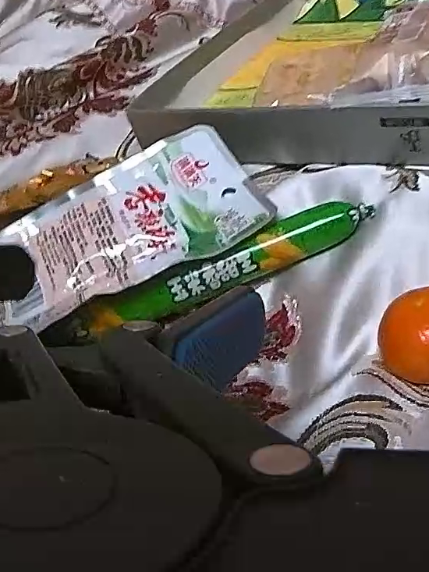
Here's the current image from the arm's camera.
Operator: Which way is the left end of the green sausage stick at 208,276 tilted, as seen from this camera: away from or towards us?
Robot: Away
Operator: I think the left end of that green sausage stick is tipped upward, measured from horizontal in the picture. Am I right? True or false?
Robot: False
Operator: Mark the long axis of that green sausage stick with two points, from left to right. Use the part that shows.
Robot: 44,341 and 375,208
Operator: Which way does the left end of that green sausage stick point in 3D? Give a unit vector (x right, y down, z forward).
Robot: (-0.91, 0.37, 0.19)
